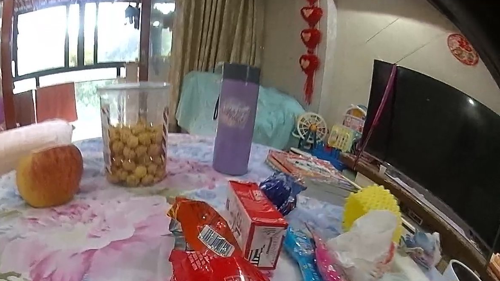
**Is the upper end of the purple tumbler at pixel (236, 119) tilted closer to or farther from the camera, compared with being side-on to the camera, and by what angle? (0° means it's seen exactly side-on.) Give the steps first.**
Ends: upper (242, 63); lower (228, 175)
Axis, lower to upper (right, down, forward): (0.19, -0.97, -0.15)
Result: 5° closer to the camera

